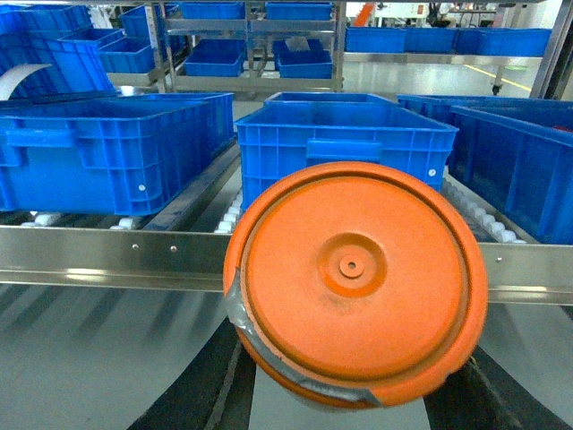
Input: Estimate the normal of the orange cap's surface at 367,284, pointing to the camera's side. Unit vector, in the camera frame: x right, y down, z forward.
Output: [-0.05, -0.24, -0.97]
